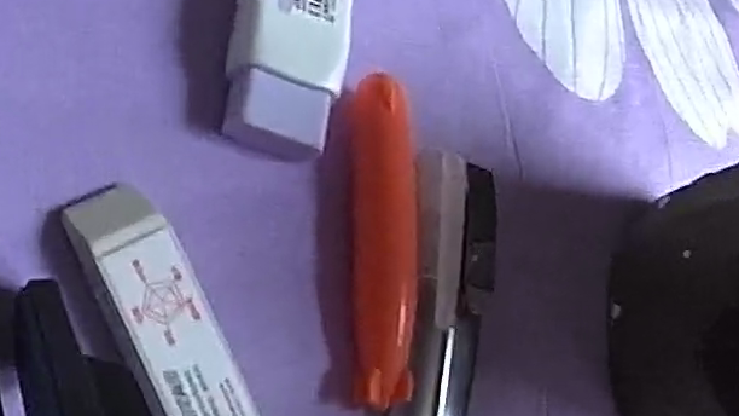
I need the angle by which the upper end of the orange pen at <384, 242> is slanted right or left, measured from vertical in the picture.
Left by 1°.
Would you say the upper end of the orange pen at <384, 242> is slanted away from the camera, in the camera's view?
Yes.
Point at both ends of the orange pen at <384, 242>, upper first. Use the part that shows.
<374, 74> and <379, 410>
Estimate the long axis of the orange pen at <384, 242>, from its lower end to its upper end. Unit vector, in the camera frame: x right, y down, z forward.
(-0.05, -0.98, 0.22)
